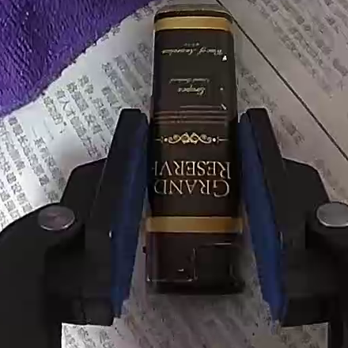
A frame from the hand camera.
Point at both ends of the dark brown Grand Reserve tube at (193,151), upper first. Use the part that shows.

(191,6) and (195,294)

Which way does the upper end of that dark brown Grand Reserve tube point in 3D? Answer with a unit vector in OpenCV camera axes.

[0.00, -0.98, 0.20]

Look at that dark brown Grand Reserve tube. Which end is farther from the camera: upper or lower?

the upper end

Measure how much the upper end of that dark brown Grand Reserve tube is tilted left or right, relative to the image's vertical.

left by 1 degree

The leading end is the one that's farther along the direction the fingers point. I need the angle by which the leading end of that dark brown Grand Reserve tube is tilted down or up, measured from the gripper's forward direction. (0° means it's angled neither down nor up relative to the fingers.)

up by 43 degrees

